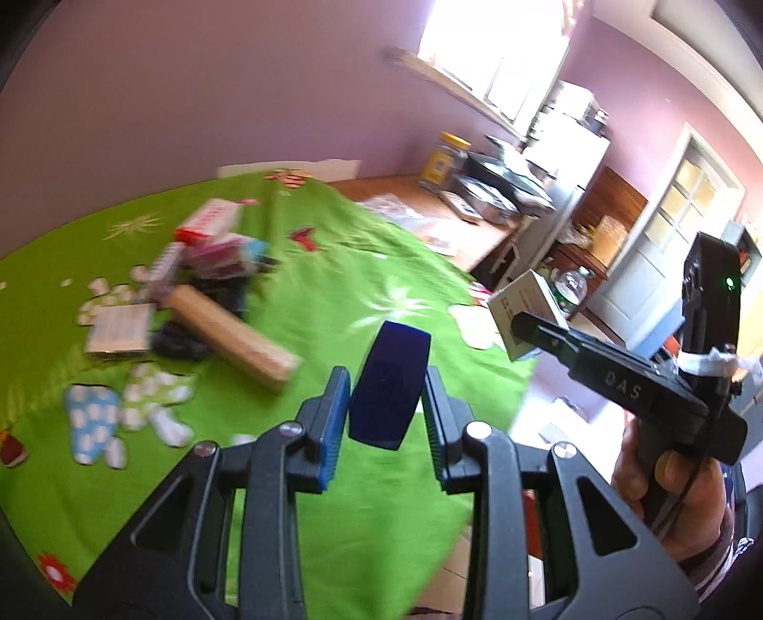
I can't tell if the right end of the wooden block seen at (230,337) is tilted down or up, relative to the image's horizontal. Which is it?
Down
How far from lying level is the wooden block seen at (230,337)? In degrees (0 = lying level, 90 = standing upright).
3 deg
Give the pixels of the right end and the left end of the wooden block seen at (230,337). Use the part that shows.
(291,378) and (173,291)
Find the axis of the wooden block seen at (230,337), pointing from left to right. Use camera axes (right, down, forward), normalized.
x=0.87, y=0.49, z=-0.01
